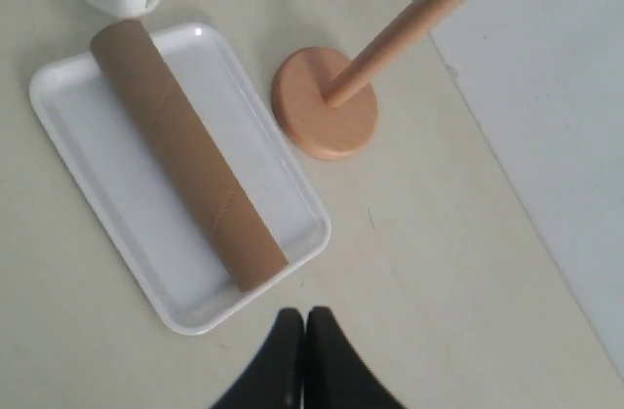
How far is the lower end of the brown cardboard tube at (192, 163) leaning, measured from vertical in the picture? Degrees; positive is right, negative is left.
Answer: 32
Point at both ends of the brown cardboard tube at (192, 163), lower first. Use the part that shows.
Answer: (265, 281) and (107, 27)
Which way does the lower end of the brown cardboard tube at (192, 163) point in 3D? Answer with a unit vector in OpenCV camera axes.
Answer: x=0.52, y=0.85, z=0.03
